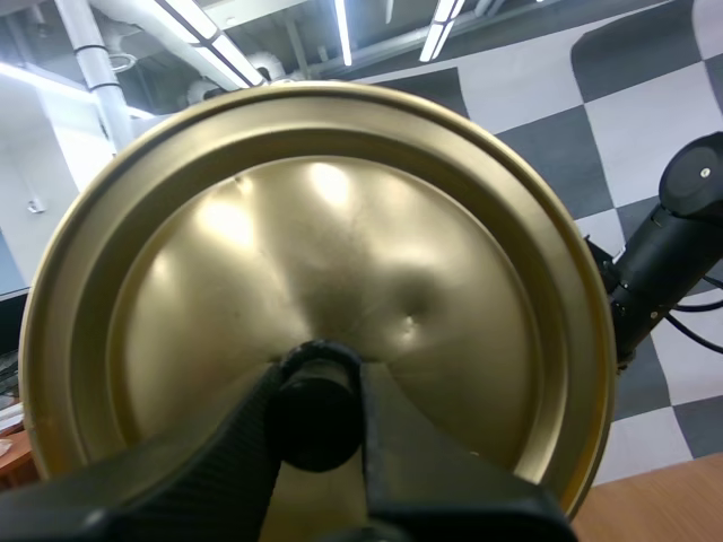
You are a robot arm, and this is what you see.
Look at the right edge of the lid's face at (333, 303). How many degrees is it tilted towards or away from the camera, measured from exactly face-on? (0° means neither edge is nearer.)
4° towards the camera

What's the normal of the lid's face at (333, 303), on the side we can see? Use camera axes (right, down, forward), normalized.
x=0.00, y=-0.01, z=-1.00

